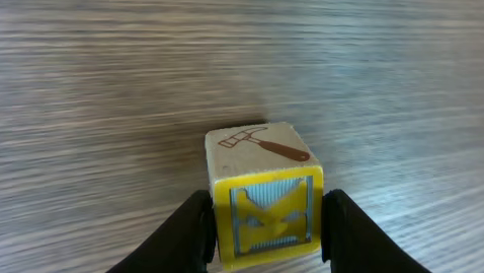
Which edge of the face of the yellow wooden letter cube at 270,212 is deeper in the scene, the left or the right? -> right
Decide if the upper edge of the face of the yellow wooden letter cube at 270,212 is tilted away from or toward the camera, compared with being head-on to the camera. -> toward
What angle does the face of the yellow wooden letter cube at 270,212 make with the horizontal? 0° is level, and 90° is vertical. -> 10 degrees
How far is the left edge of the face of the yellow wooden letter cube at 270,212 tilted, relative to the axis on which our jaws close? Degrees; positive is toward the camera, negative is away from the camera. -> 14
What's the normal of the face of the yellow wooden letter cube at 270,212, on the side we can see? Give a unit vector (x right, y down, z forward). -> (0.15, 0.34, -0.93)
